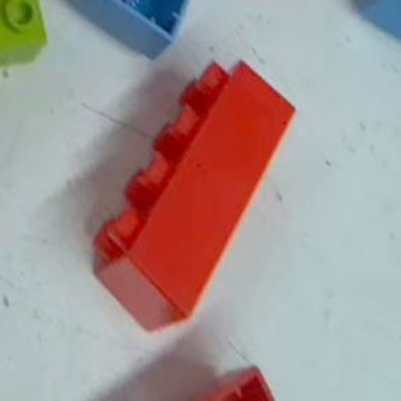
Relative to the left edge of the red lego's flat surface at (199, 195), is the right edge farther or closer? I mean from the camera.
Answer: Farther.
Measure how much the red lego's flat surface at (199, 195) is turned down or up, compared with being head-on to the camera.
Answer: Up by 13 degrees.
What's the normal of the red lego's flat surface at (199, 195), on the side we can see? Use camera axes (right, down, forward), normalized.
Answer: x=0.35, y=-0.21, z=-0.91
